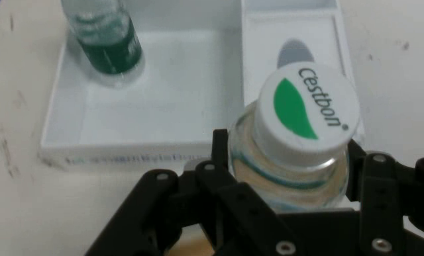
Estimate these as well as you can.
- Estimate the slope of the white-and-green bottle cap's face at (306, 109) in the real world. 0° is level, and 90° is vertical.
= 7°.
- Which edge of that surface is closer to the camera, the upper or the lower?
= Lower.
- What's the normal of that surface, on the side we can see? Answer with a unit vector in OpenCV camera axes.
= (-0.04, -0.54, -0.84)
